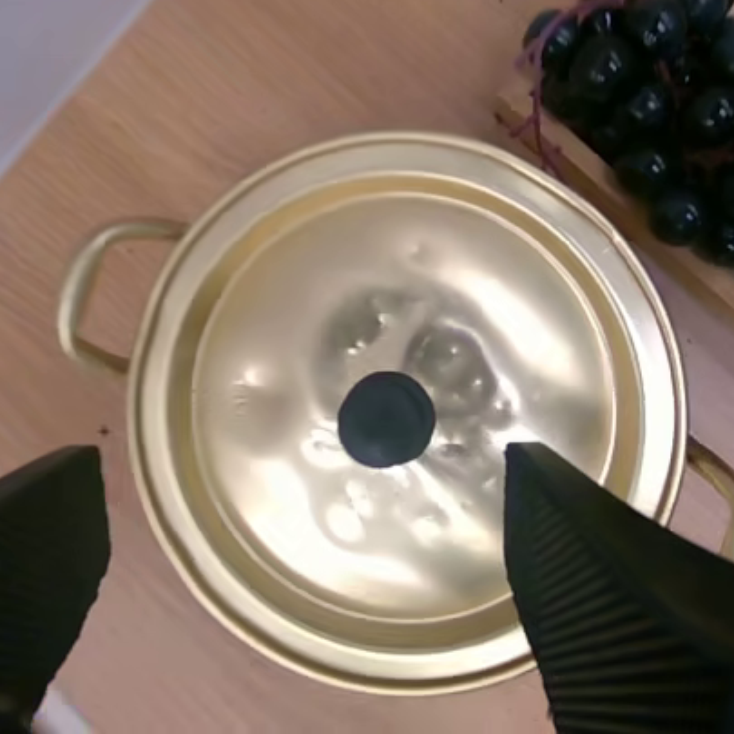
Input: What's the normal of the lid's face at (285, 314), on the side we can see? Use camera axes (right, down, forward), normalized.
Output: x=-0.17, y=0.07, z=-0.98
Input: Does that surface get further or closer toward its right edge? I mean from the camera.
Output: closer
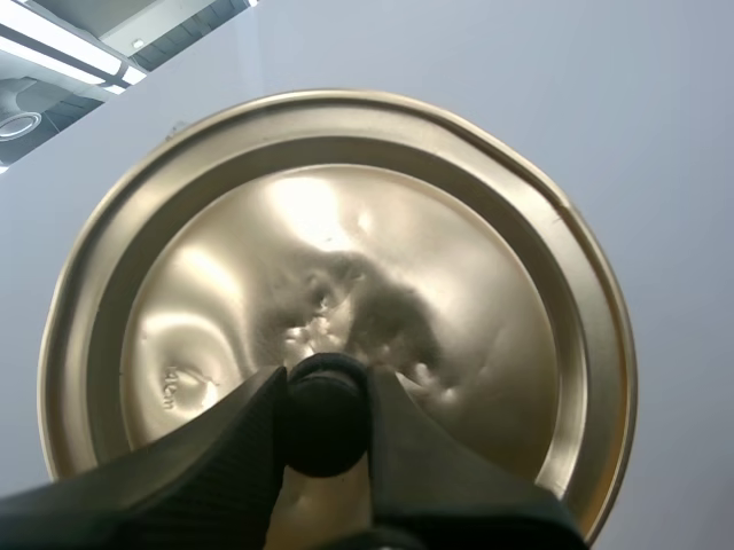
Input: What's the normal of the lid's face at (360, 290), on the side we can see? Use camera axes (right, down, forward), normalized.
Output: x=-0.04, y=-0.07, z=-1.00
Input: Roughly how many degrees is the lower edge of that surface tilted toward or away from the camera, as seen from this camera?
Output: toward the camera by 2°
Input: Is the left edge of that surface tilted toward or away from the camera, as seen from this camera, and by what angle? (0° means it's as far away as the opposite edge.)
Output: away from the camera by 3°
